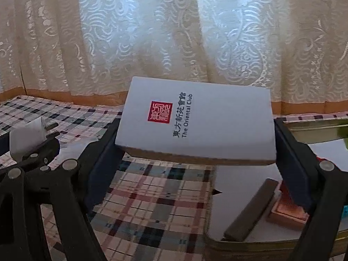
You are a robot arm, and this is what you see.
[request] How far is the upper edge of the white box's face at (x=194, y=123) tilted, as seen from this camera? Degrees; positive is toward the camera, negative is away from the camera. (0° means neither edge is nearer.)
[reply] -19
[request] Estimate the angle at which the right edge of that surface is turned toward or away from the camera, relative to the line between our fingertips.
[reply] Toward by 1 degree.
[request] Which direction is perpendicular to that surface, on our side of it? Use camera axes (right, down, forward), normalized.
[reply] (-0.10, -0.30, -0.95)
